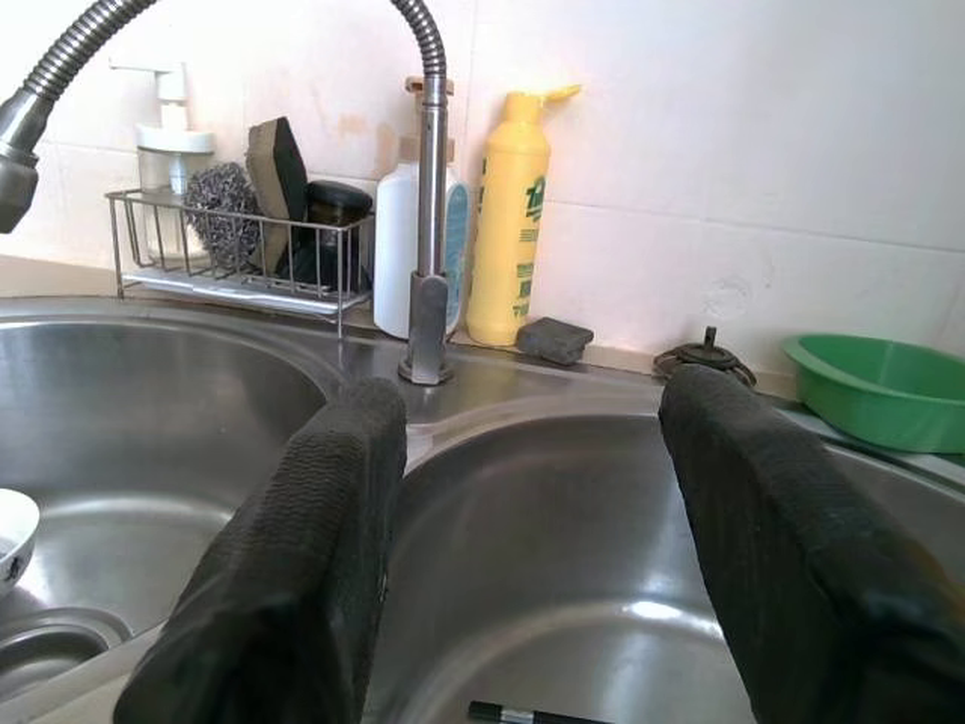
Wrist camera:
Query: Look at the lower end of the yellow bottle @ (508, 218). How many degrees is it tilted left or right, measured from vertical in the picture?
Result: Left by 7°
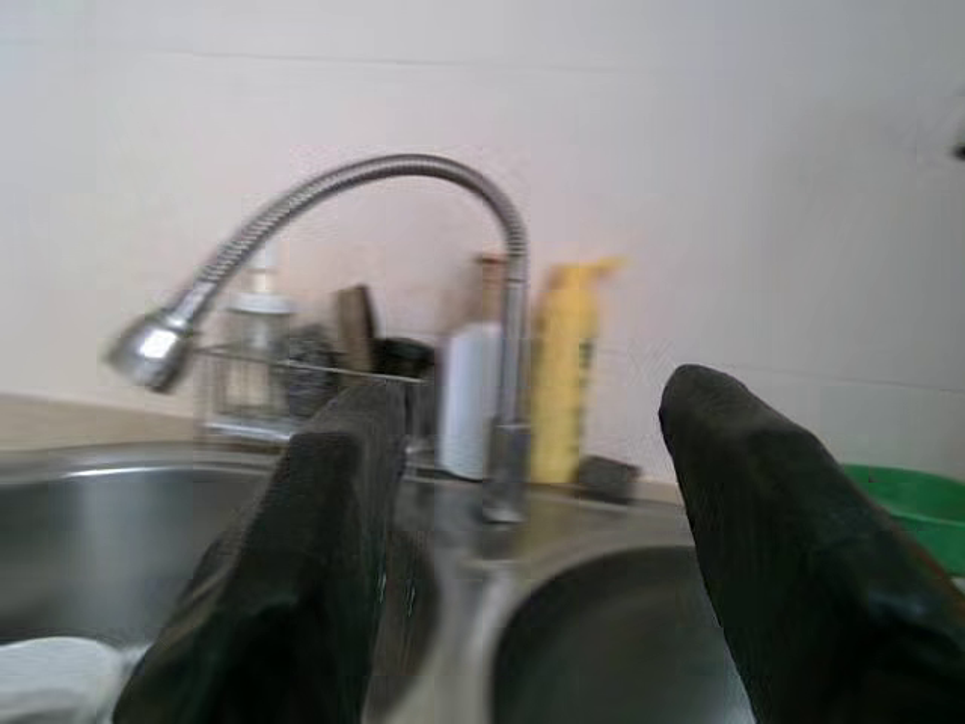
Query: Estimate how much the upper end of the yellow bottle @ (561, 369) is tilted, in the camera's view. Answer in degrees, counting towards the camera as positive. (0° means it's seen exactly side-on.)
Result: 5
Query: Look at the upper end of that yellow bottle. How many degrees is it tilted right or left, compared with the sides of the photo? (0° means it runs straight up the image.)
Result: Right by 5°
